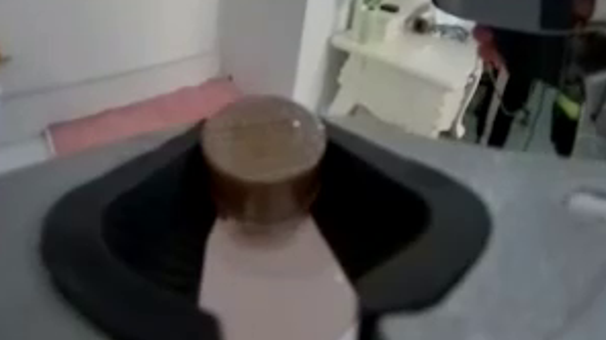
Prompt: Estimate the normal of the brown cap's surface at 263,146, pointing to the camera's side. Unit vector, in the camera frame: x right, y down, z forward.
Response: x=0.12, y=-0.54, z=-0.83

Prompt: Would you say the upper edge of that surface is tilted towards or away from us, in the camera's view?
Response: away from us

